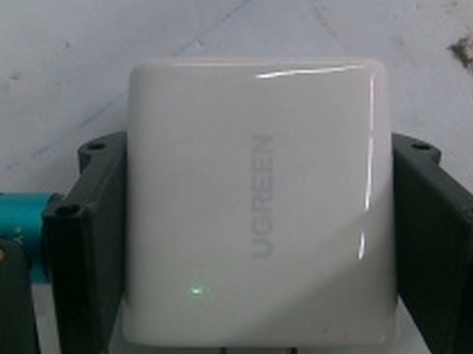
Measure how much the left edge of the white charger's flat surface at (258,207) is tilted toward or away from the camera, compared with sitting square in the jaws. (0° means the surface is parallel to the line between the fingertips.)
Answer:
Away by 1°
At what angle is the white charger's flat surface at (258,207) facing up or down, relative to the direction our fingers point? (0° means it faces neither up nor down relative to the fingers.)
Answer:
Up by 21°
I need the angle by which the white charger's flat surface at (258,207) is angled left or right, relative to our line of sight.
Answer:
Right by 4°
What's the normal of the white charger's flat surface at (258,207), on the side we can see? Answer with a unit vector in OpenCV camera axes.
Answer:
(0.03, -0.03, -1.00)
